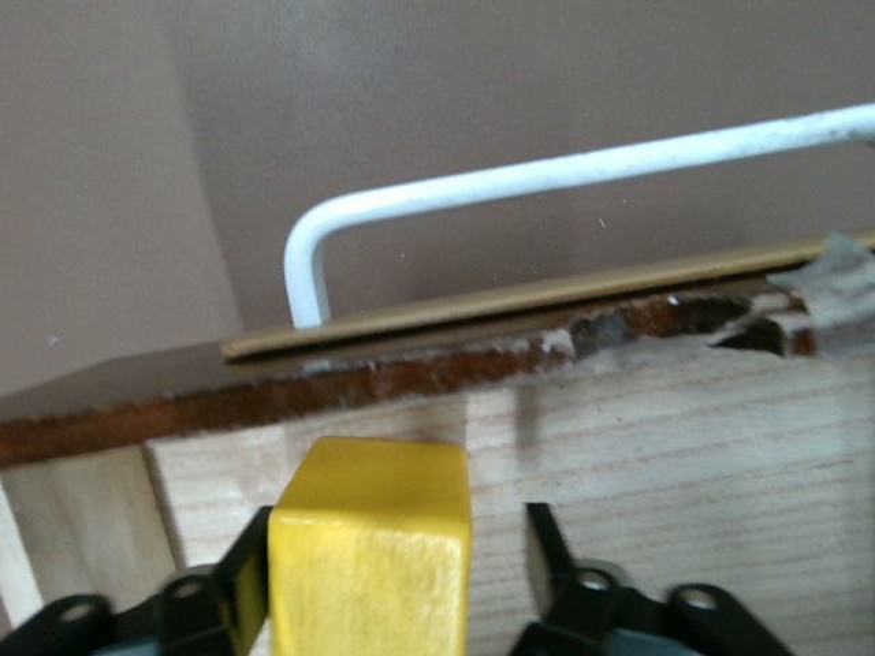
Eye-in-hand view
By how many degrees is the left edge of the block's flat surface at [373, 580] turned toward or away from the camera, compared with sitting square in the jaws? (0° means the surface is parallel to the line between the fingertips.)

0 degrees.

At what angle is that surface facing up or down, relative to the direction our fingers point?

6 degrees down.

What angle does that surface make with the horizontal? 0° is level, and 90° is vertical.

3 degrees.

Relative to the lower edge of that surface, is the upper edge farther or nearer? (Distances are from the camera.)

Nearer.

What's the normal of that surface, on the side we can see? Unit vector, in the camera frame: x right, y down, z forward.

x=0.01, y=0.21, z=-0.98

